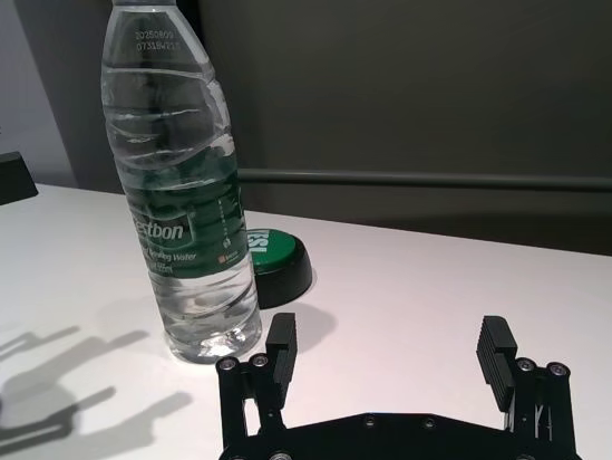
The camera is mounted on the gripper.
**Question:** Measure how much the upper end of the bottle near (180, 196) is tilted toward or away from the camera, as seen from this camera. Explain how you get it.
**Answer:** Ends: upper (133, 0); lower (220, 360)
Axis, lower to upper (right, down, forward): (-0.09, -0.91, -0.41)
Result: 20° toward the camera

